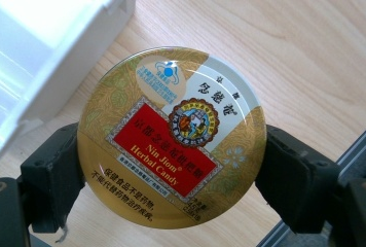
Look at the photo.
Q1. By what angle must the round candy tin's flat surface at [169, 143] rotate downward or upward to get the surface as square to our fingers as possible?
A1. turn it 7 degrees downward

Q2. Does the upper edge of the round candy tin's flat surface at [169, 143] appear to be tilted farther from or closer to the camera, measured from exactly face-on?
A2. closer to the camera

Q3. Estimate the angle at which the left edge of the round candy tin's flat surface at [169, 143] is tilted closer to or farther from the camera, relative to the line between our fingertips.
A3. 0 degrees

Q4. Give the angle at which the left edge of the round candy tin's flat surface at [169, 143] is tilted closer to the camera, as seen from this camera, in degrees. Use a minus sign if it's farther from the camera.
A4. 6

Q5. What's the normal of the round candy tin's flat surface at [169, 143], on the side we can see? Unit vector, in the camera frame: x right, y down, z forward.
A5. [0.16, 0.19, -0.97]

